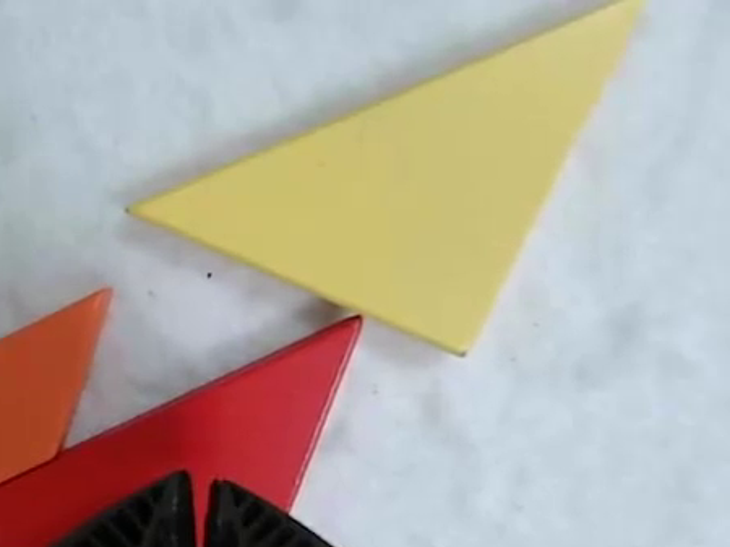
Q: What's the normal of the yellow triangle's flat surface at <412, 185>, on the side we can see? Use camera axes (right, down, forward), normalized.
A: (0.14, 0.05, -0.99)
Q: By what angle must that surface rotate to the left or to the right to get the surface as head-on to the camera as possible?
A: turn it 11 degrees to the left
